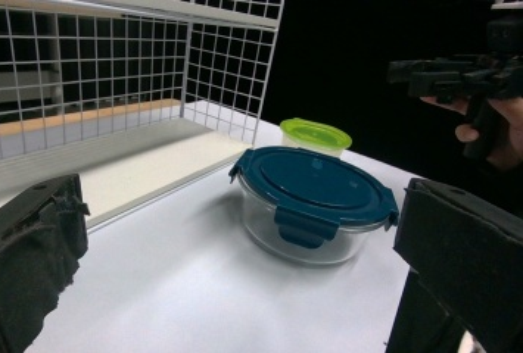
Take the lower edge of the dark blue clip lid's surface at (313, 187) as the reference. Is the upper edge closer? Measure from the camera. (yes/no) No.
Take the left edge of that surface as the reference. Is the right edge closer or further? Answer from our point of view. Further.
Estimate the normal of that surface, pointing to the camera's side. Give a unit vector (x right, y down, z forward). (0.20, -0.86, -0.46)
